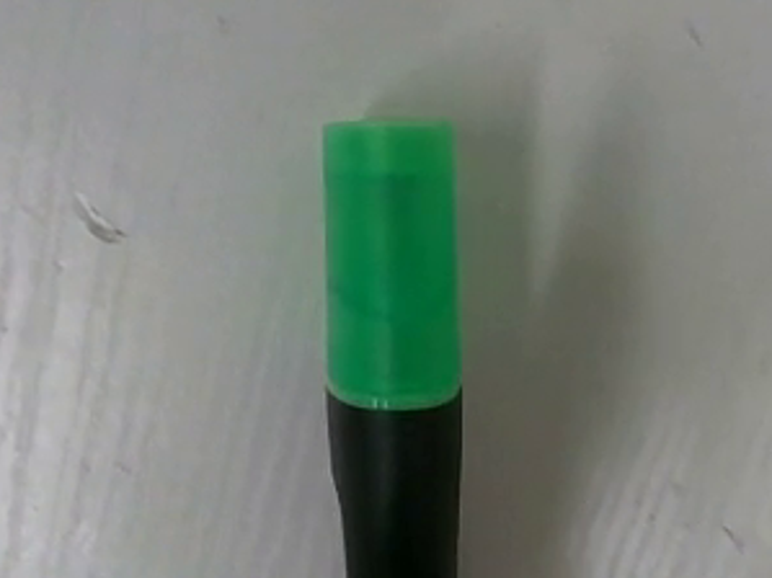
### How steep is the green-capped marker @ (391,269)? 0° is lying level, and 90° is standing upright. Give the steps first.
Ends: upper (384,122); lower (397,409)
Axis, lower to upper (right, down, forward): [-0.04, -1.00, -0.06]
Up: [-0.06, 0.12, -0.99]
Result: 3°.

